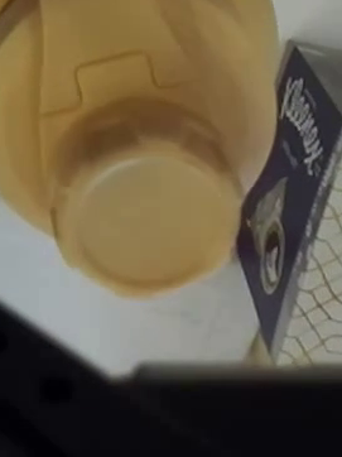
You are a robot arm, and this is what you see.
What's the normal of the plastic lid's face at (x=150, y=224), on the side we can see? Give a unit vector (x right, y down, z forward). [0.15, 0.60, -0.78]
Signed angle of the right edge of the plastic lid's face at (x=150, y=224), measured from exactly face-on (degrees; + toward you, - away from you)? -9
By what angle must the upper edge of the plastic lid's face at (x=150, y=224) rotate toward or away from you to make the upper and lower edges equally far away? Turn it away from me by 37°
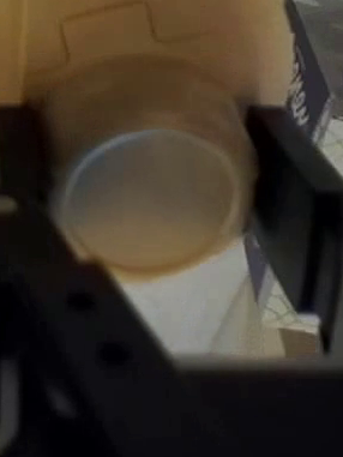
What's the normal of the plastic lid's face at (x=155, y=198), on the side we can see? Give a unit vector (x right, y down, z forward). [0.24, 0.67, -0.70]
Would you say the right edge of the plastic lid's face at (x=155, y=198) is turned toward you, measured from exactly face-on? No
